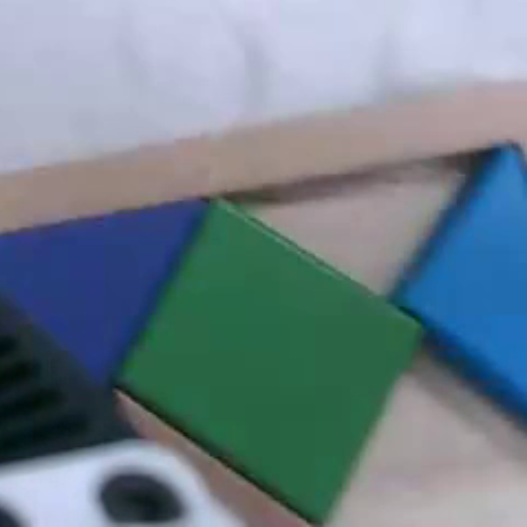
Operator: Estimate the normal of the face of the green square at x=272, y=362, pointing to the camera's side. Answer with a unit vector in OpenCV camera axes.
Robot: [0.27, -0.11, -0.96]
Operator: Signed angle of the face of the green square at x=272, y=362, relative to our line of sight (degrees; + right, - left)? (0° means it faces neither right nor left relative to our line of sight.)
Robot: 16
